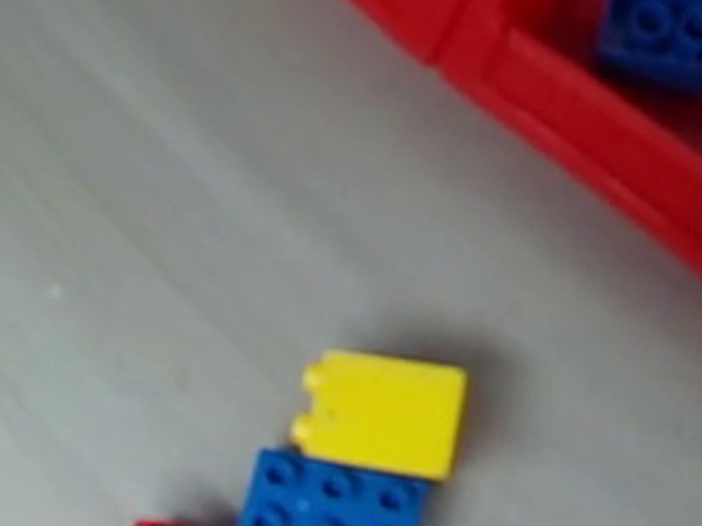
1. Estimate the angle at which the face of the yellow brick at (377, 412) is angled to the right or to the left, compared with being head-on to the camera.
To the left by 5 degrees.
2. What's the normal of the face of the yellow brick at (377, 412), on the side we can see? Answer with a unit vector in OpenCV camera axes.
x=-0.11, y=-0.26, z=-0.96
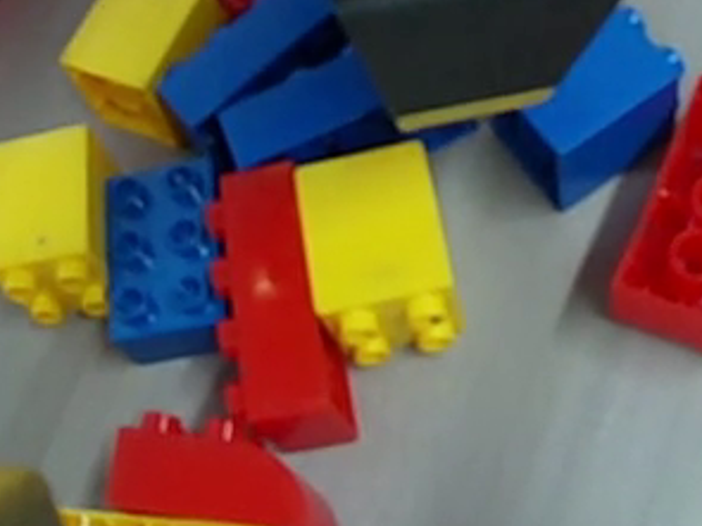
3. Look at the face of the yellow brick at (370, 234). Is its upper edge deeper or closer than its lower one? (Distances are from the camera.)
Deeper.
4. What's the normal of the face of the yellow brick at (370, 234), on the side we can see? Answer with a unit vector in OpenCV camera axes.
x=-0.21, y=-0.38, z=-0.90
